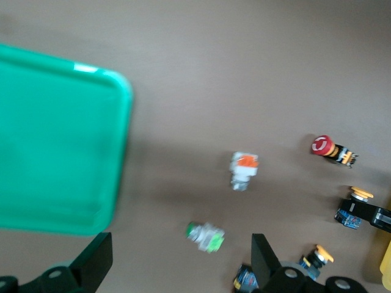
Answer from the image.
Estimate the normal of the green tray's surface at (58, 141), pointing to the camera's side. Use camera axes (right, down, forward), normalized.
(0.14, 0.21, -0.97)
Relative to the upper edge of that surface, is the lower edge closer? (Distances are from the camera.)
no
